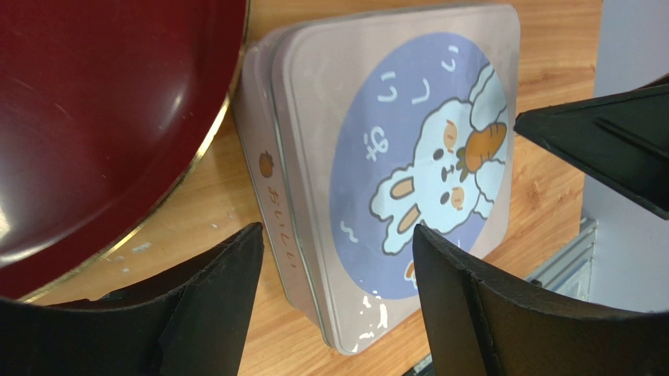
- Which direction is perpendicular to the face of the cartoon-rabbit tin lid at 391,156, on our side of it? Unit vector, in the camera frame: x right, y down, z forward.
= x=0.55, y=0.19, z=-0.81
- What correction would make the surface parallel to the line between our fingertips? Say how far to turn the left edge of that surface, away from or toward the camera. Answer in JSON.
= {"turn": "away", "degrees": 35}
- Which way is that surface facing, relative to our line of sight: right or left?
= Right.
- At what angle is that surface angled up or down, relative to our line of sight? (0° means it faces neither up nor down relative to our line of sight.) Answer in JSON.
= {"direction": "down", "degrees": 10}
